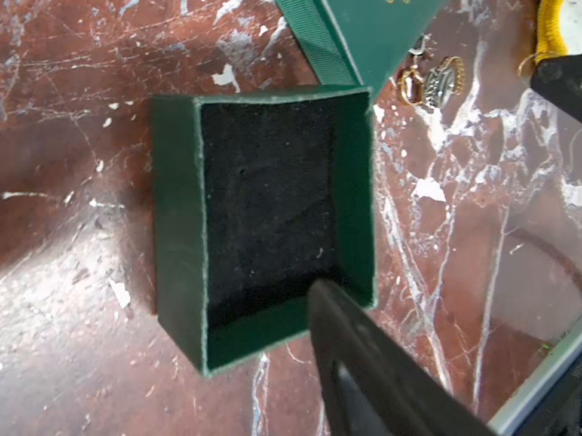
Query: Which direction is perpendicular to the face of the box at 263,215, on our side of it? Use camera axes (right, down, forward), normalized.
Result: x=0.68, y=0.24, z=-0.69
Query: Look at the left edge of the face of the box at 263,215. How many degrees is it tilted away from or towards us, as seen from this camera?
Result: 41 degrees towards
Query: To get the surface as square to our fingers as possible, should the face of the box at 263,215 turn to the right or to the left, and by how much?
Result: Turn it 26 degrees left
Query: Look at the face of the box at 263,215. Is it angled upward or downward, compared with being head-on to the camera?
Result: Down
